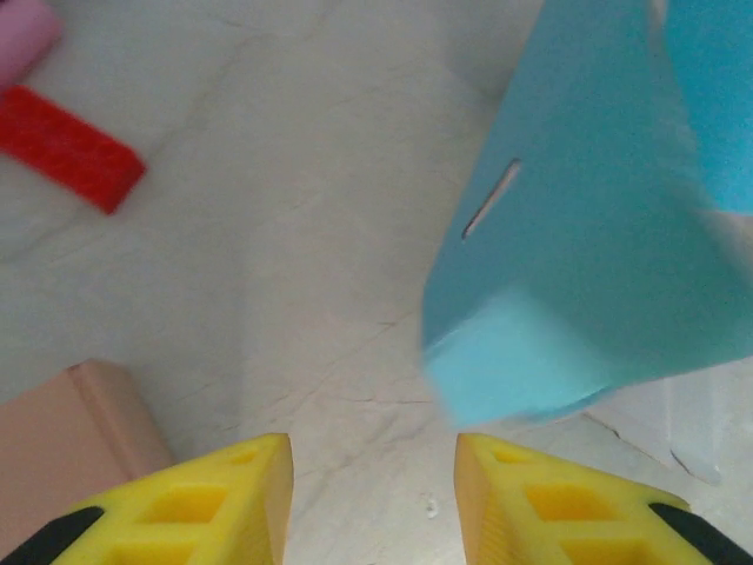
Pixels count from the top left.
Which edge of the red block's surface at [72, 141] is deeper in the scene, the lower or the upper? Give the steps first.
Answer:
Normal (right, down, forward): x=0.27, y=-0.23, z=-0.93
Result: Upper
